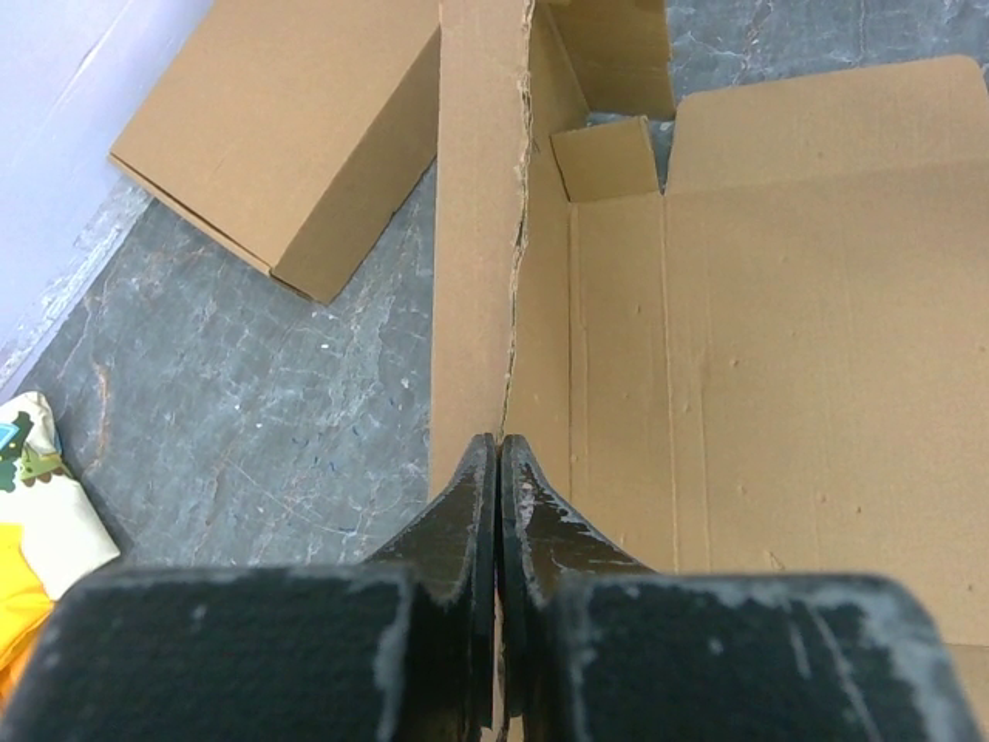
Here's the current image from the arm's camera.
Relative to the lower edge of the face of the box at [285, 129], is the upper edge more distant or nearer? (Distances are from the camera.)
more distant

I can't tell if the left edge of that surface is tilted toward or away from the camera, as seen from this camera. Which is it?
away

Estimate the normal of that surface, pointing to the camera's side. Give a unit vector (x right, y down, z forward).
[-0.29, -0.19, -0.94]

